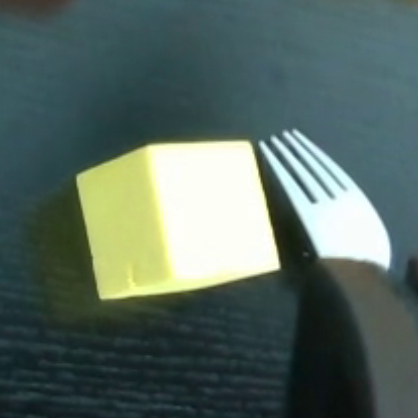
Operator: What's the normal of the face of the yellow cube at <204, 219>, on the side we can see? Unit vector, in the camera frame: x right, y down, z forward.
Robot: (0.62, -0.22, -0.76)
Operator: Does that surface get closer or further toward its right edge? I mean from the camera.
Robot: further
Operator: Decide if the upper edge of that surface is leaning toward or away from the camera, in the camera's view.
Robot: away from the camera
